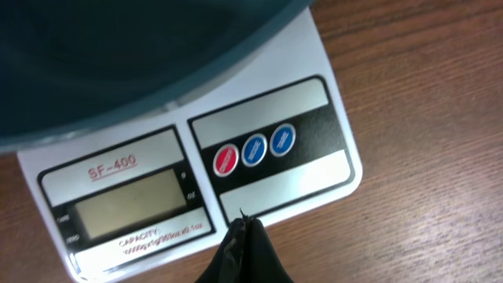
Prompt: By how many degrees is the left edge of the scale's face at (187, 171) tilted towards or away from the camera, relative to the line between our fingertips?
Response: Towards by 4°

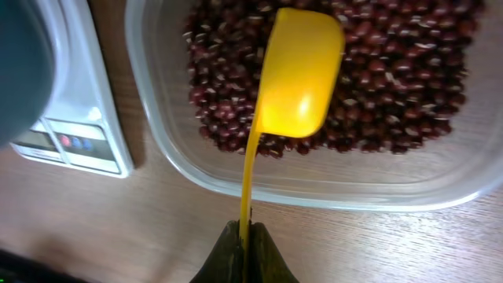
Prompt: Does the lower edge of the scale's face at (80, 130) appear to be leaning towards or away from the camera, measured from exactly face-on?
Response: Away

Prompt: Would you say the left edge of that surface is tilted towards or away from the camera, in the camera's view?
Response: Away

